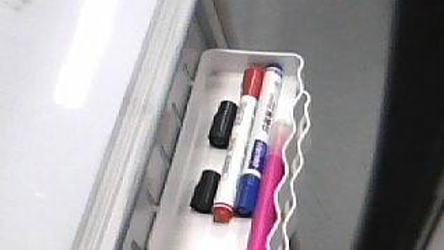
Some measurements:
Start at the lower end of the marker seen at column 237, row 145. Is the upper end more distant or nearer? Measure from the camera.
More distant
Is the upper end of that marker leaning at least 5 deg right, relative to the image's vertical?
Yes
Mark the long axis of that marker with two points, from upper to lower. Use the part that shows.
column 256, row 65 and column 219, row 222
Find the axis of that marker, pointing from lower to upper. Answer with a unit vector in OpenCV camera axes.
(0.20, -0.75, 0.63)
